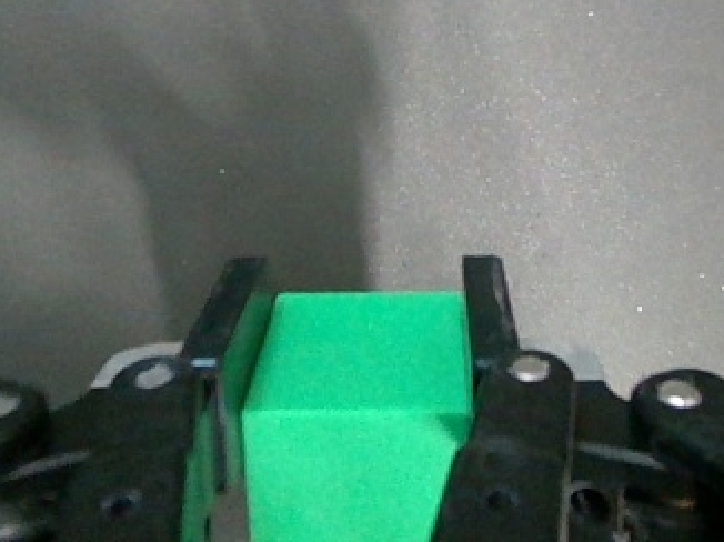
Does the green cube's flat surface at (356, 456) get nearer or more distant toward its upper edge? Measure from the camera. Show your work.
Normal (right, down, forward): (-0.05, 0.48, -0.88)
Result: nearer
